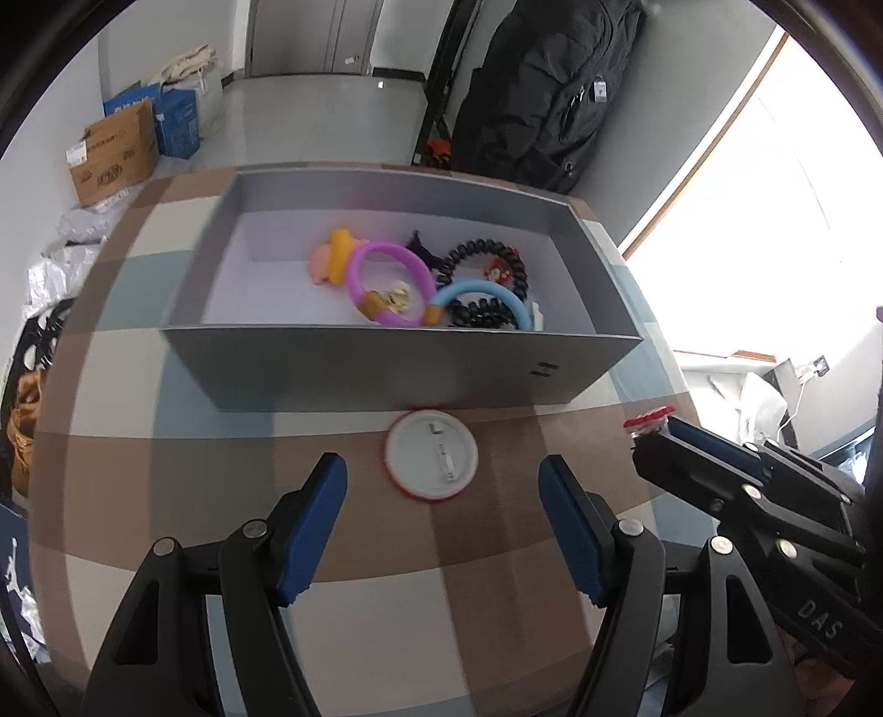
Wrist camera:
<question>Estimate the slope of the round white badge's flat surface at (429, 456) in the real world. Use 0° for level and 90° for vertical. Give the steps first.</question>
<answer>Normal (right, down, forward): (0.23, -0.50, -0.83)
Up: (0.25, -0.50, -0.83)
Result: 1°</answer>
